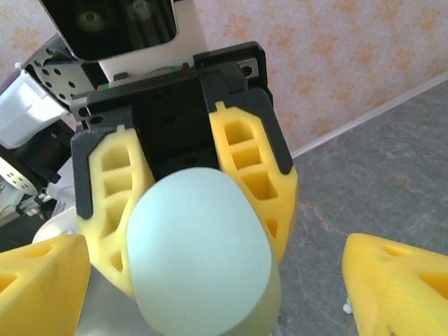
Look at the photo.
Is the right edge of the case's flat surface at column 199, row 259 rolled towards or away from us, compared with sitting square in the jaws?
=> Towards us.
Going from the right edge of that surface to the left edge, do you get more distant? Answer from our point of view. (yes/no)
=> Yes.
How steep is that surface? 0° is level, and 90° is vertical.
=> 22 deg.
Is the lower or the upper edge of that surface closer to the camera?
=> The lower edge.
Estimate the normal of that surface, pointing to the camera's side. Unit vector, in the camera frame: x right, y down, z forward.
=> [-0.16, -0.60, -0.79]
